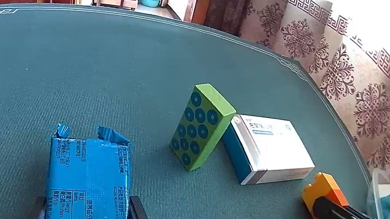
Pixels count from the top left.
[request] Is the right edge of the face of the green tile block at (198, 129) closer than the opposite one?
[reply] yes
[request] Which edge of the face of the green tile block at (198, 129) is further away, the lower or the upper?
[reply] lower
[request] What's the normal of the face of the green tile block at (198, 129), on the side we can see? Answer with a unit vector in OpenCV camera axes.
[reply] x=-0.70, y=0.18, z=-0.69
